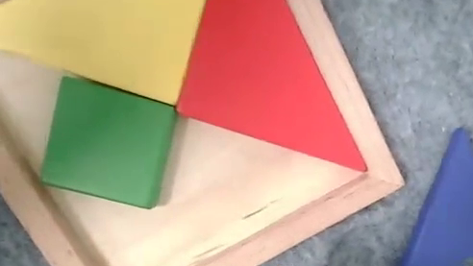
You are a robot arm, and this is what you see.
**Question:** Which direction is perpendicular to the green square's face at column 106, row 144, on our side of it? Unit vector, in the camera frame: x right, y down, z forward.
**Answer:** (-0.03, -0.04, -1.00)

